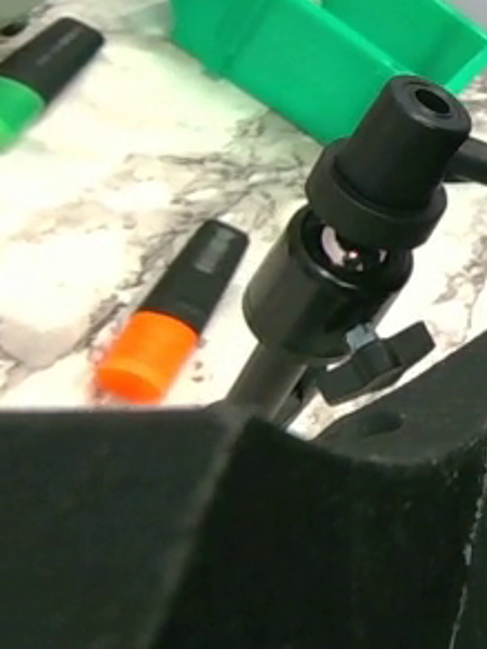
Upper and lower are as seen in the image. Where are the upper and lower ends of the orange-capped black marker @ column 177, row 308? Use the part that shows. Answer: column 230, row 225 and column 120, row 397
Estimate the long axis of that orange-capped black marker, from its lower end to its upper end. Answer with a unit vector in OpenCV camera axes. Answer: (0.30, -0.66, 0.69)
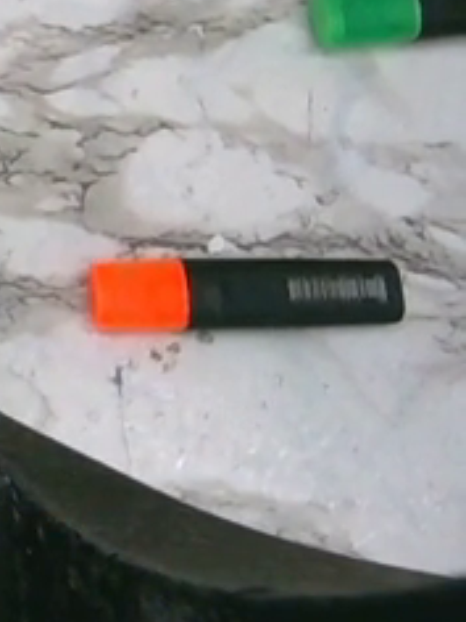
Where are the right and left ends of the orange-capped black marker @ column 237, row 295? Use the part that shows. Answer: column 403, row 297 and column 91, row 293
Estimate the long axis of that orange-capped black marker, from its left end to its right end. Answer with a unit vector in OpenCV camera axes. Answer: (0.95, -0.01, 0.30)
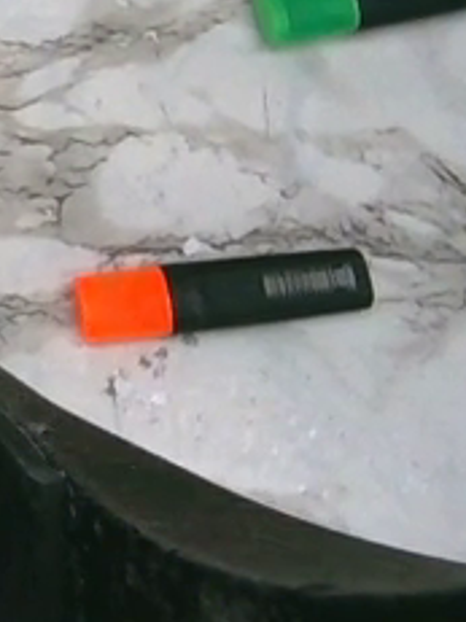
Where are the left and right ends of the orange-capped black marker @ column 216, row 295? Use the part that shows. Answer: column 77, row 309 and column 371, row 279
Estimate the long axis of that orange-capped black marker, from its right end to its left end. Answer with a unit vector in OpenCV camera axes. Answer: (-0.94, 0.12, -0.31)
